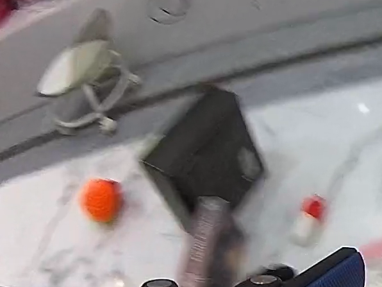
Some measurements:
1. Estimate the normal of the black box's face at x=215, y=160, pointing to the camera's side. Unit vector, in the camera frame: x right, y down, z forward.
x=0.65, y=0.24, z=-0.72
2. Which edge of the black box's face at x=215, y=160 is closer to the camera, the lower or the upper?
upper
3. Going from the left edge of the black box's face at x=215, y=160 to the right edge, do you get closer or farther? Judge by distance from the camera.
farther
